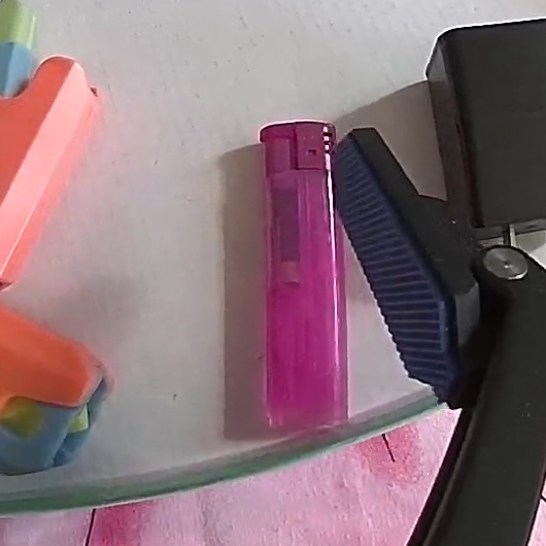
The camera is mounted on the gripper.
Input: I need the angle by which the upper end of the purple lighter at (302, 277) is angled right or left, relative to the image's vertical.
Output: 2° left.
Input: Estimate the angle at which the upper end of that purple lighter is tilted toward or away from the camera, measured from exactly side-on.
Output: 6° away from the camera.
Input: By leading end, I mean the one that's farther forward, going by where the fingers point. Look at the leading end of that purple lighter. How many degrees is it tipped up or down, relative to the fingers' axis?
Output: 41° up.
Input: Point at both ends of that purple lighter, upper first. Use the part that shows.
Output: (293, 122) and (305, 431)
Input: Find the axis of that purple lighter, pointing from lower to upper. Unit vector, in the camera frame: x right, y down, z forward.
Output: x=-0.05, y=-0.99, z=0.11
